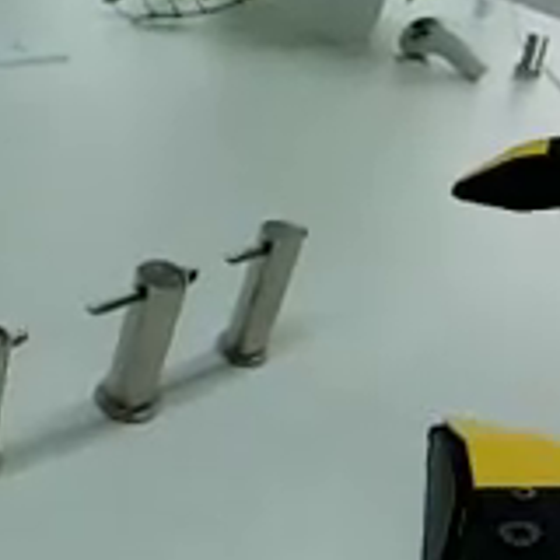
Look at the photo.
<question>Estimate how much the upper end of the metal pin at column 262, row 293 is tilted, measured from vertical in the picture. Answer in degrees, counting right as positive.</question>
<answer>18</answer>
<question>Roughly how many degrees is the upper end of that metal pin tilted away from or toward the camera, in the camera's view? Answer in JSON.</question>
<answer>{"direction": "toward", "degrees": 30}</answer>
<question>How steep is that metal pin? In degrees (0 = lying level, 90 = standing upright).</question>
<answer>88°</answer>
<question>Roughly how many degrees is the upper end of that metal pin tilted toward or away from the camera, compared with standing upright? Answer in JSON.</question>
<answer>{"direction": "away", "degrees": 2}</answer>
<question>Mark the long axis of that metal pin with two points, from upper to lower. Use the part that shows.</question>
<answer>column 285, row 221 and column 237, row 364</answer>
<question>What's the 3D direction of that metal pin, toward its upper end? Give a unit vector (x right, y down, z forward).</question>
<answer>x=0.27, y=-0.84, z=-0.47</answer>
